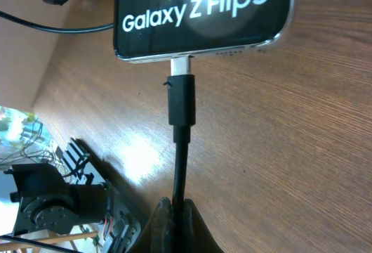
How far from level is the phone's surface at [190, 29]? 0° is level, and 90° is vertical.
14°
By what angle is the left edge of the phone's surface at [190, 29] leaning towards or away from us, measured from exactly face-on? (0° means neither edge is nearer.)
30° away
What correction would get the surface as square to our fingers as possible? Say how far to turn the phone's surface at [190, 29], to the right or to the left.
turn it 33° right
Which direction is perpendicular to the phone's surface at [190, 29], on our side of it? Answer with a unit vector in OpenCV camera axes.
(-0.49, 0.03, -0.87)
